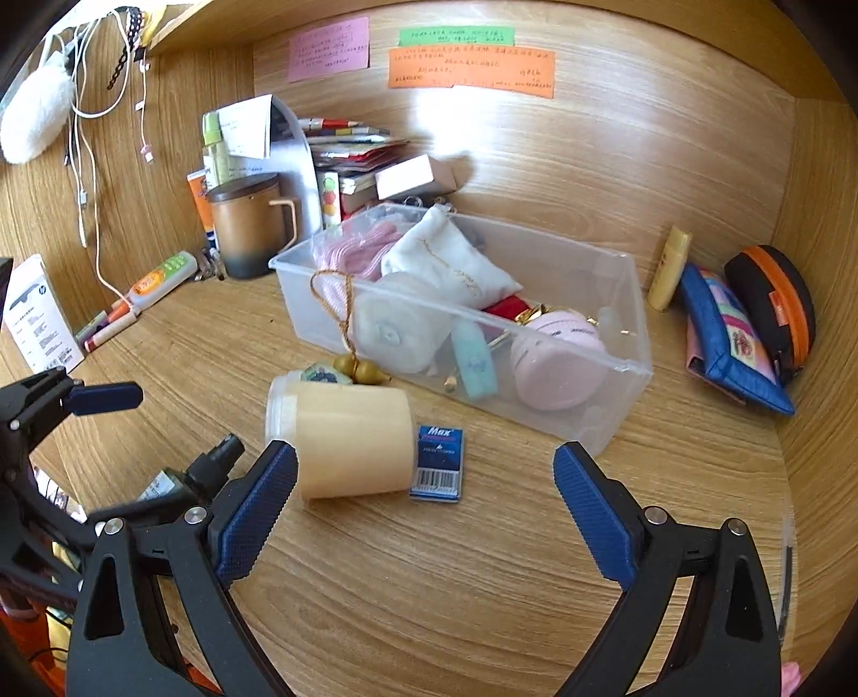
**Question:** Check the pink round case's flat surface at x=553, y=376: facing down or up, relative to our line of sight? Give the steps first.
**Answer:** Normal (right, down, forward): x=-0.49, y=0.64, z=-0.60
Result: down

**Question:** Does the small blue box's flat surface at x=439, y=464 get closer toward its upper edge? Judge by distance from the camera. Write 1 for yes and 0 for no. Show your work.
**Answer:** Normal (right, down, forward): x=0.03, y=-0.77, z=-0.64
Result: 0

